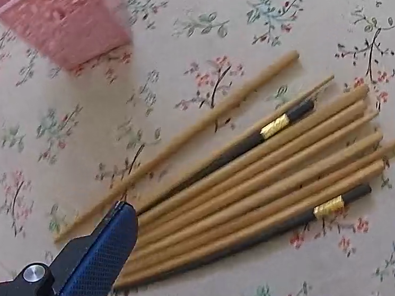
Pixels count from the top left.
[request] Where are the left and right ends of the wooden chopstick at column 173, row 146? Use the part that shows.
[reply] column 55, row 243 and column 297, row 52
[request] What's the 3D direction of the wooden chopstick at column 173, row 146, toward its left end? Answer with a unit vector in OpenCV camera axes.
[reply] (-0.79, 0.61, 0.09)
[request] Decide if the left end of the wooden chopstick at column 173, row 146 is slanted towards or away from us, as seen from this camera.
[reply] away from us
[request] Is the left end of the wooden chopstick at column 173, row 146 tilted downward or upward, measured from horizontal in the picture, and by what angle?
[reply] downward by 38°
